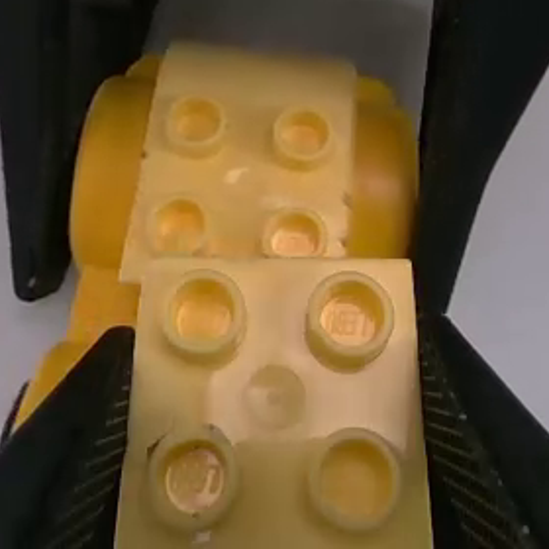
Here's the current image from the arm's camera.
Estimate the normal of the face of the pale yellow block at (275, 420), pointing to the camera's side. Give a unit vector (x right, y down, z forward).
[-0.02, -0.31, -0.95]
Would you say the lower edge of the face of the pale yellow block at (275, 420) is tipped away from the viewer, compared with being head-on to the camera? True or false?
False.
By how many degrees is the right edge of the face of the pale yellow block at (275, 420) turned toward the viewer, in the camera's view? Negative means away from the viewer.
1
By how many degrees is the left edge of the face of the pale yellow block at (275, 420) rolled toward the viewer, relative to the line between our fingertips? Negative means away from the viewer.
-1
